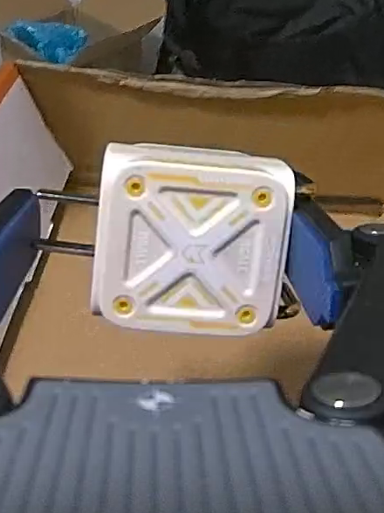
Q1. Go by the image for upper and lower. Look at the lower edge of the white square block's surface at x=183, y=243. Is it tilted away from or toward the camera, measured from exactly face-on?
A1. Away.

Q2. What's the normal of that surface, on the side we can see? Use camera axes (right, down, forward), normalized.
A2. x=-0.02, y=0.35, z=-0.94

